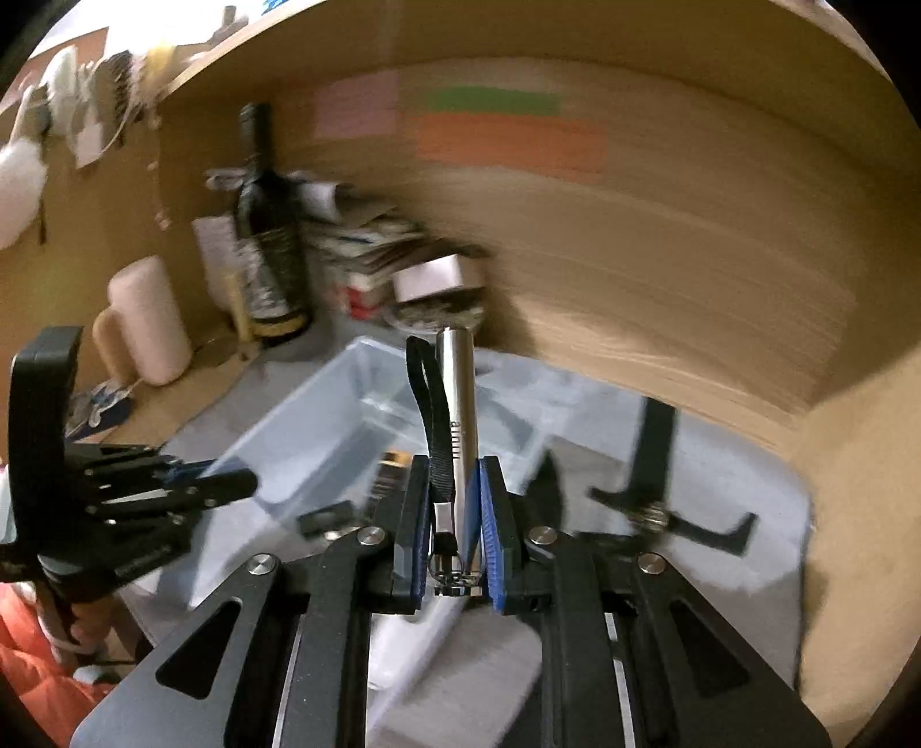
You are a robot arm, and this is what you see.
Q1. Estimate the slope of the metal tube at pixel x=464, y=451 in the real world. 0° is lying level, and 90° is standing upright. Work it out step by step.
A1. Ends: lower x=472, y=574; upper x=454, y=327
Axis, upper to lower (right, down, forward): x=0.07, y=0.93, z=-0.37
Up: x=0.05, y=-0.76, z=-0.64
Result: 28°

